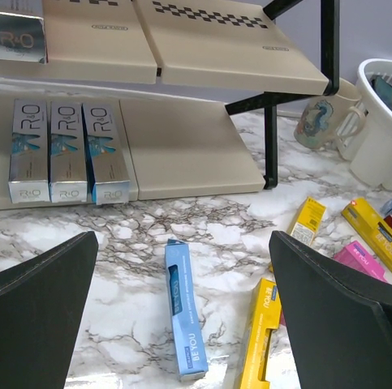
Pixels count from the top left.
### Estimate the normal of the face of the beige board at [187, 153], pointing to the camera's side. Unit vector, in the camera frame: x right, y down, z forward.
x=0.23, y=-0.64, z=-0.73

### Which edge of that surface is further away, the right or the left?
The right edge

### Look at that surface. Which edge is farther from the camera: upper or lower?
The upper edge

